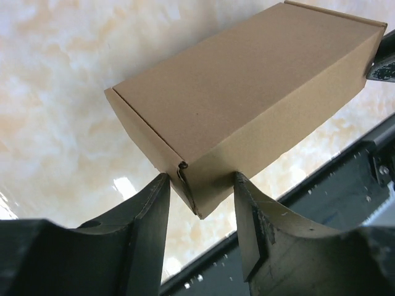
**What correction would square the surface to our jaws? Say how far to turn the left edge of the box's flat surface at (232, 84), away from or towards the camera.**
turn it 6 degrees towards the camera

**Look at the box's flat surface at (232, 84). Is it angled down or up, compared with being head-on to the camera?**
up

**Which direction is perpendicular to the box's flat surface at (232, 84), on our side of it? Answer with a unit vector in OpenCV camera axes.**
(-0.14, -0.63, -0.77)

